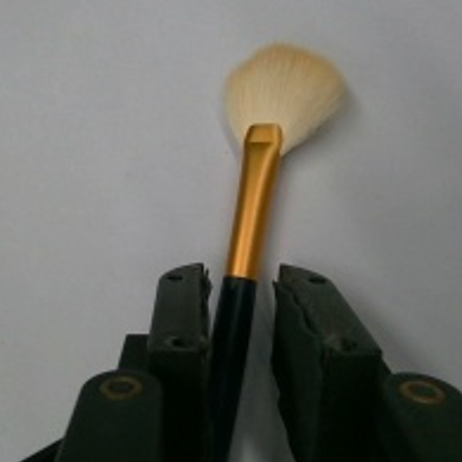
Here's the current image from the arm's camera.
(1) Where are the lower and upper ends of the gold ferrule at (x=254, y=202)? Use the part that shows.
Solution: (x=240, y=277) and (x=269, y=123)
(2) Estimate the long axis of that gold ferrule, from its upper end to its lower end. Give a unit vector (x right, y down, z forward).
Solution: [-0.18, 0.95, -0.24]
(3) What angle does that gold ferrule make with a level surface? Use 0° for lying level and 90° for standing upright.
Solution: 1 deg
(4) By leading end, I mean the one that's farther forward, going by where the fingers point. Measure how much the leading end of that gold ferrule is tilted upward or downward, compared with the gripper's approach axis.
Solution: 64 deg up
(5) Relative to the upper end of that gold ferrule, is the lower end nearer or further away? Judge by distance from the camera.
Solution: nearer
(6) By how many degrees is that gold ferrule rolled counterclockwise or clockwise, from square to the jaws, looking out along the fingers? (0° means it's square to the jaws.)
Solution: 12 deg CW
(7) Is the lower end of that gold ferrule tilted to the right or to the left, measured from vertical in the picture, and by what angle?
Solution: 11 deg left
